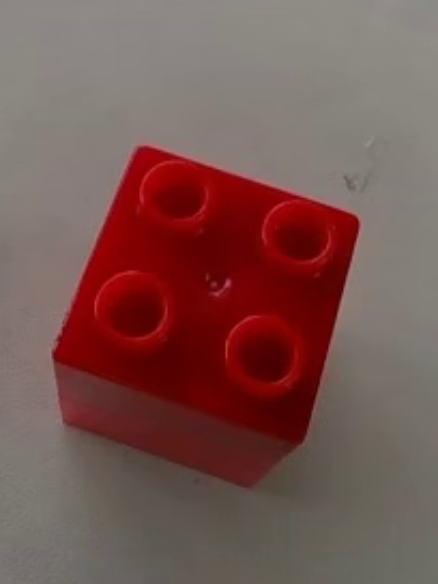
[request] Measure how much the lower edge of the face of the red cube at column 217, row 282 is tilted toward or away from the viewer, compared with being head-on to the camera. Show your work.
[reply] Normal (right, down, forward): (0.07, -0.31, -0.95)
Result: Toward by 18 degrees
